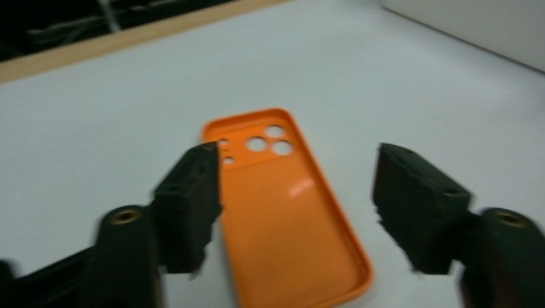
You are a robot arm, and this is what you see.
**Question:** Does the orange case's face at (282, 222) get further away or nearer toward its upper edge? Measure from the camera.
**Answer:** further away

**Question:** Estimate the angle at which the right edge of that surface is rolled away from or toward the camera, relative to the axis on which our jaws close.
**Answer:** away by 1°

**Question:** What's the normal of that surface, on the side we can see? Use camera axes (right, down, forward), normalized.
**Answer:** (0.02, -0.65, -0.76)

